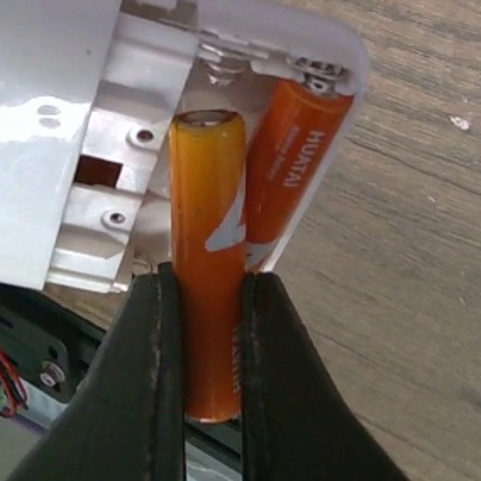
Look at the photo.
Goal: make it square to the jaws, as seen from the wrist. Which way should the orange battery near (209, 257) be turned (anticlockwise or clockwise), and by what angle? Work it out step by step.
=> Ends: upper (204, 110); lower (214, 421)
Axis, lower to upper (right, down, forward): (-0.02, -0.91, -0.42)
Fingers: (0.00, -0.63, 0.78)
Result: Turn it clockwise by 1°.
